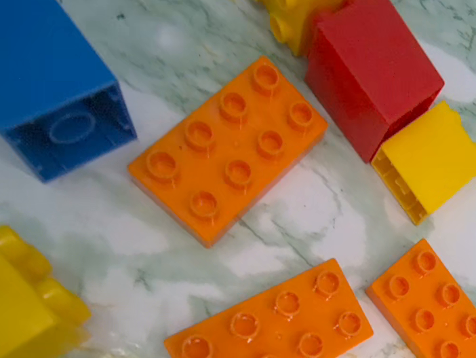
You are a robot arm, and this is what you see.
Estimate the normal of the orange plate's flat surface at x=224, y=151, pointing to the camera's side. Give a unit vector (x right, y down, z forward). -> (0.07, -0.39, -0.92)
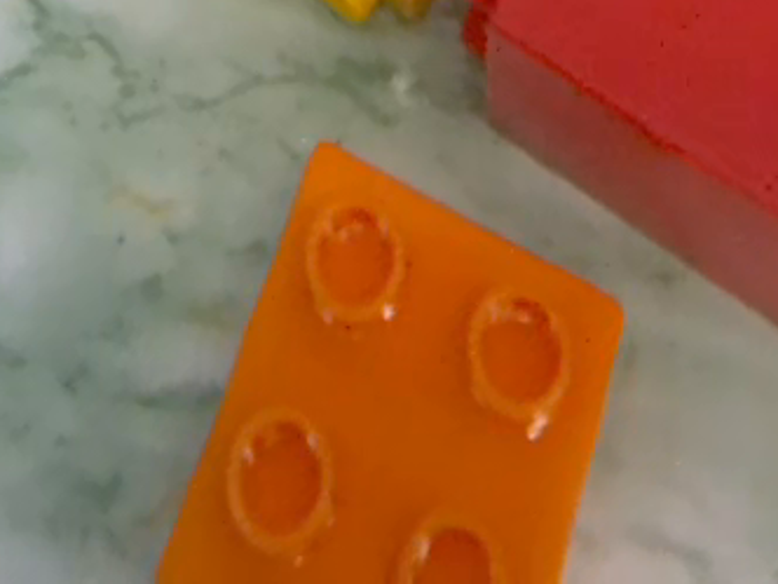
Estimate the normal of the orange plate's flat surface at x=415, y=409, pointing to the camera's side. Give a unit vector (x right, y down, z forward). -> (0.00, -0.16, -0.99)
